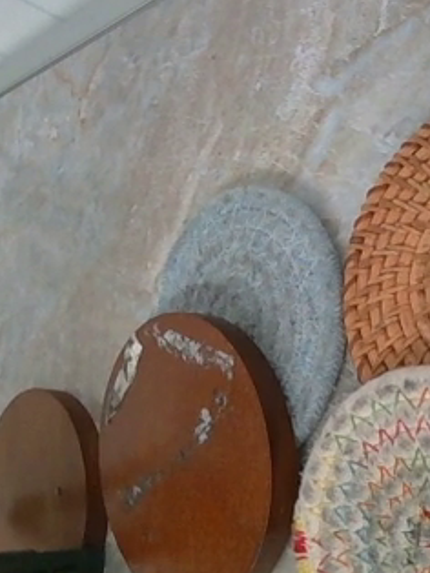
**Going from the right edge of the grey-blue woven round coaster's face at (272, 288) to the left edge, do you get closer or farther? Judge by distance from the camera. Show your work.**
Normal (right, down, forward): x=-0.77, y=-0.14, z=-0.62
Result: farther

